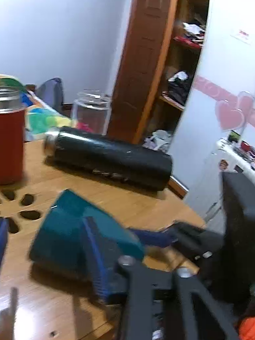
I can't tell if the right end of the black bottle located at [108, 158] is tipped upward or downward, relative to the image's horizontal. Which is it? Downward.
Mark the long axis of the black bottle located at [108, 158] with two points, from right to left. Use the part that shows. [170, 176] and [44, 141]
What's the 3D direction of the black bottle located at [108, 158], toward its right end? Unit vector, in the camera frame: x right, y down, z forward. x=0.95, y=0.27, z=0.18
